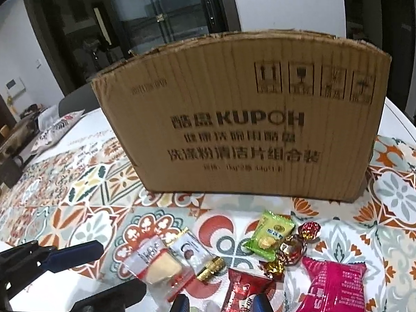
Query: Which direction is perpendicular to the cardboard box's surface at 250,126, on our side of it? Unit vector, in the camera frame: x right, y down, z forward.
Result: [-0.24, 0.62, -0.75]
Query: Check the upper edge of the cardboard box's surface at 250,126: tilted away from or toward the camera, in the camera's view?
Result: Toward the camera.
